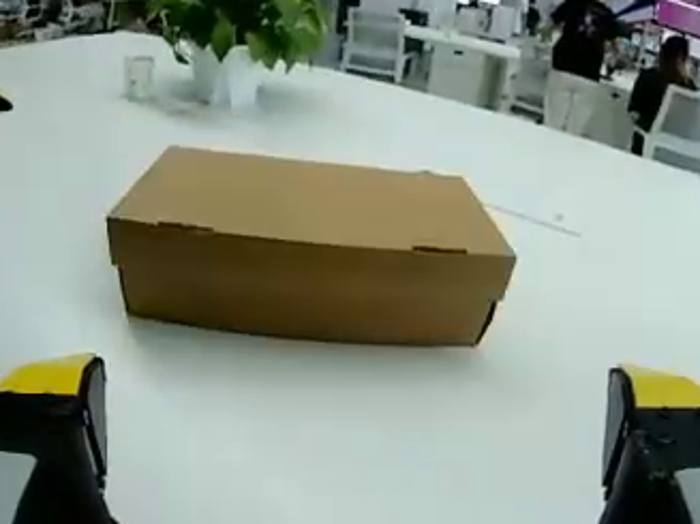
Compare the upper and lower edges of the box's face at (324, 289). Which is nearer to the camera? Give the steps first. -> Normal (right, down, forward): x=0.04, y=0.59, z=-0.80
Result: upper
